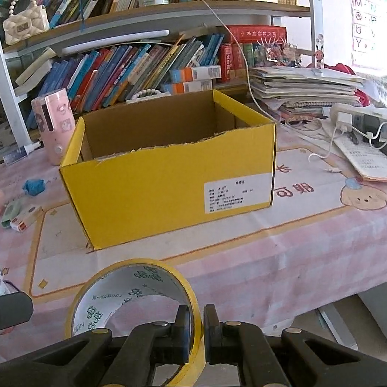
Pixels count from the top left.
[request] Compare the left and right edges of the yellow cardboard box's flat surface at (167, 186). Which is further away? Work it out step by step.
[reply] Normal (right, down, forward): x=0.27, y=0.51, z=-0.82
Result: Right.
